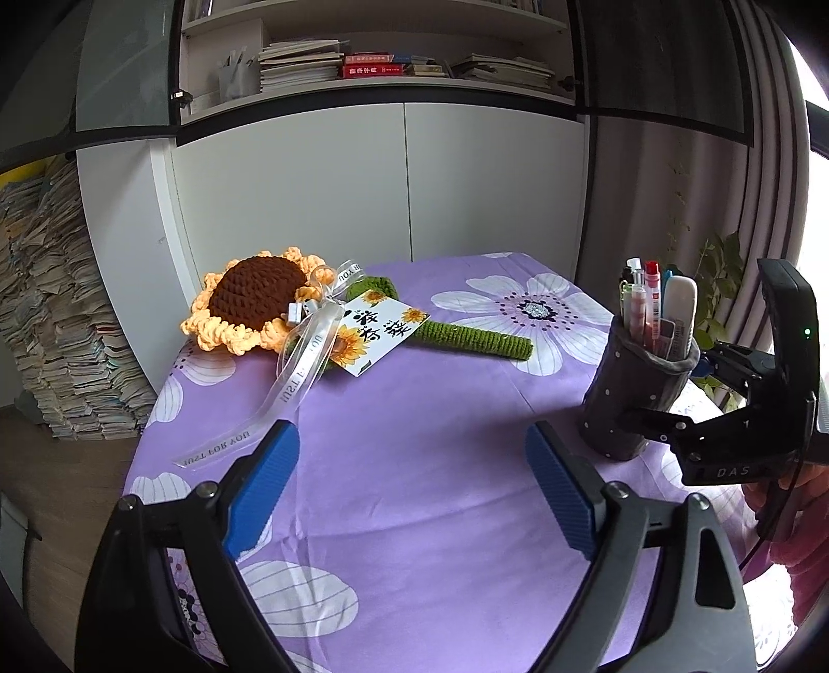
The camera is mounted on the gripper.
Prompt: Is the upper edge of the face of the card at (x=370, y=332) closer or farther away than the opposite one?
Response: Farther away.

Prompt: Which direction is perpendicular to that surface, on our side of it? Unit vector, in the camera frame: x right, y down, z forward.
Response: [0.02, -0.76, -0.65]

